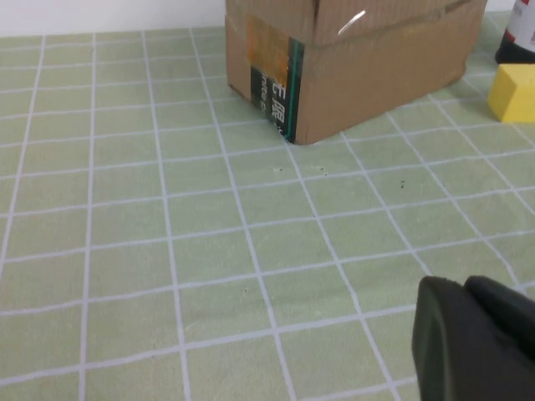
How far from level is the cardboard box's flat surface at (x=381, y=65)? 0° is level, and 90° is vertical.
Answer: 89 degrees
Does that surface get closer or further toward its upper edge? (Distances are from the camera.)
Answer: Closer
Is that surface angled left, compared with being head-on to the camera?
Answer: No
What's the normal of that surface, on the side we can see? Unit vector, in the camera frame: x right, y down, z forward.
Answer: x=0.59, y=0.57, z=-0.57
